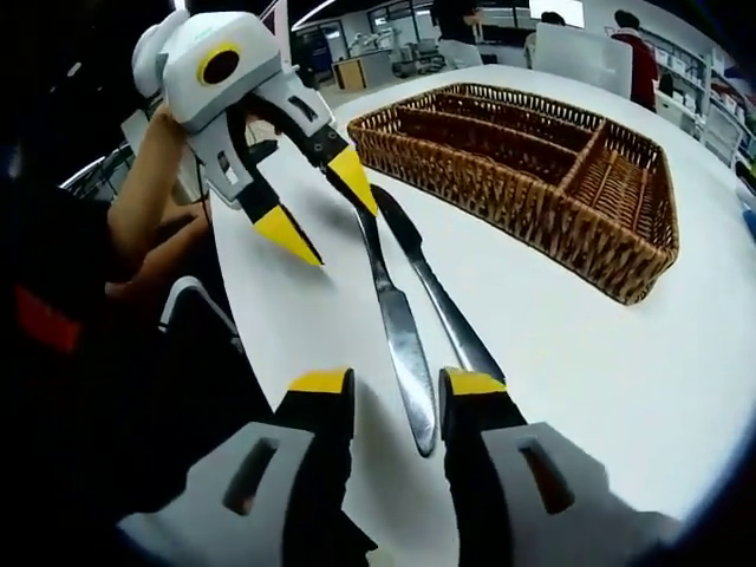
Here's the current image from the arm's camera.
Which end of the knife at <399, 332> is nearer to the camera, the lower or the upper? lower
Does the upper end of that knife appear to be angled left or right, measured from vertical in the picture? left
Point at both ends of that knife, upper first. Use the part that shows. <363, 208> and <437, 453>
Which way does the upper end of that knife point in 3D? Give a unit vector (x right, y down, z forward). [-0.21, -0.77, 0.60]
